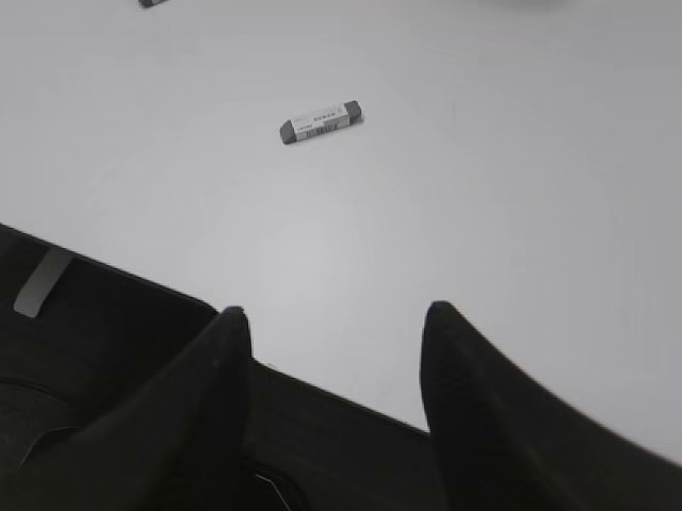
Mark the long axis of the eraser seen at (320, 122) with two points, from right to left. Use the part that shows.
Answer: (360, 109) and (280, 134)
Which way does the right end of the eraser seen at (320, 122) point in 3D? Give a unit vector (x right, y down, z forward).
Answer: x=0.94, y=-0.33, z=0.11
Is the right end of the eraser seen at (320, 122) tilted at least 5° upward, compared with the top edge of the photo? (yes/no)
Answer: Yes.
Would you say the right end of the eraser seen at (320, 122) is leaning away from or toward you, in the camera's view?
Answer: Away from me.
